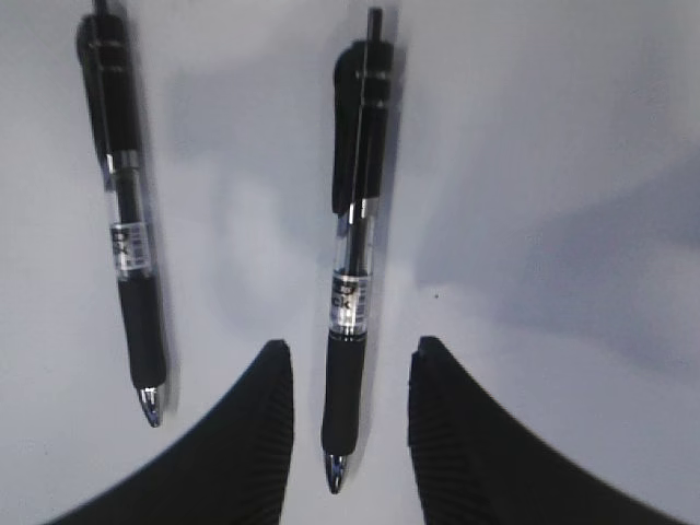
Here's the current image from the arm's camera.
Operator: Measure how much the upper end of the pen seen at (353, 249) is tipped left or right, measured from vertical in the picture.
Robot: Right by 4°.
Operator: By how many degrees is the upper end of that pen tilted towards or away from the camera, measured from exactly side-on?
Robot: Towards by 13°.
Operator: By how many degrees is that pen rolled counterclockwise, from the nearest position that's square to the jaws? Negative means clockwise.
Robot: -4
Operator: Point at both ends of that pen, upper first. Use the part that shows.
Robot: (369, 7) and (336, 493)
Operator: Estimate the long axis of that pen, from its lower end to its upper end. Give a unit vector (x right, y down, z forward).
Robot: (0.07, -0.97, -0.22)
